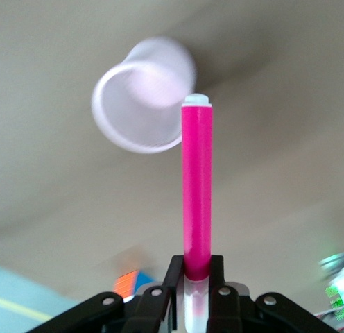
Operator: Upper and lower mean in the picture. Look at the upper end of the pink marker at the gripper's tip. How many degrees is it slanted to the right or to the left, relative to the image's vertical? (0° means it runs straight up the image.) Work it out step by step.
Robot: Ends: upper (197,93); lower (197,280)
Result: 0 degrees.
